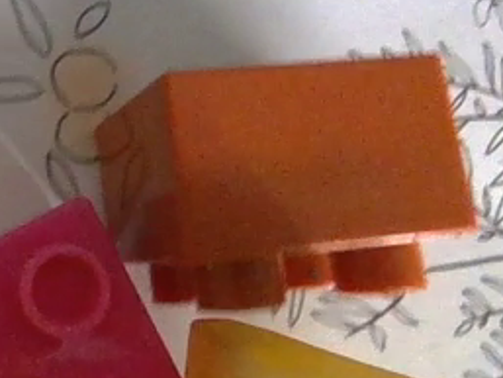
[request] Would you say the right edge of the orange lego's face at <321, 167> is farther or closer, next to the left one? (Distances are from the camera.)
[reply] farther
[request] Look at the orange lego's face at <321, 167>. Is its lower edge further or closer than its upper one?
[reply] closer
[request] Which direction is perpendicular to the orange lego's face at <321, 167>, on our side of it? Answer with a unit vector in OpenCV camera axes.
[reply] x=0.37, y=-0.13, z=-0.92
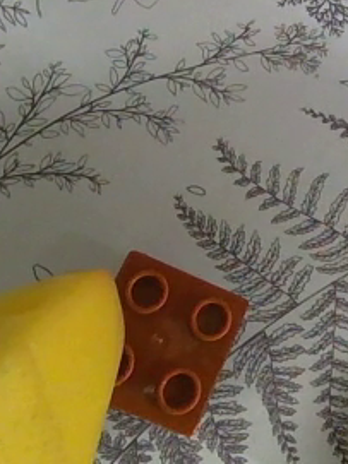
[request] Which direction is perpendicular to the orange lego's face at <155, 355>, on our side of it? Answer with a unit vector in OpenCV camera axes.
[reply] x=0.07, y=-0.20, z=-0.98
